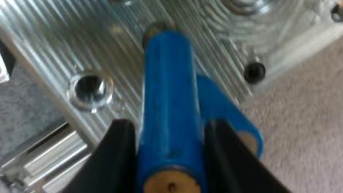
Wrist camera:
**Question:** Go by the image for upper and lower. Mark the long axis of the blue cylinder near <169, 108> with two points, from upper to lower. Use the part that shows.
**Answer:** <169, 31> and <170, 192>

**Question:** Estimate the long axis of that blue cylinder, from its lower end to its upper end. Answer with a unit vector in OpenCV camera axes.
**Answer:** (0.00, -0.51, 0.86)

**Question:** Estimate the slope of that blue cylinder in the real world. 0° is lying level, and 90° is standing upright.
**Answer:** 74 degrees

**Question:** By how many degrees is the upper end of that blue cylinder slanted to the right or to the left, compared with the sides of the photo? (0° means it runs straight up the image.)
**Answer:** 0 degrees

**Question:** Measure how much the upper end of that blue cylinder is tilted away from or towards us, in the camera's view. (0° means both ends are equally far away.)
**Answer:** away by 60 degrees

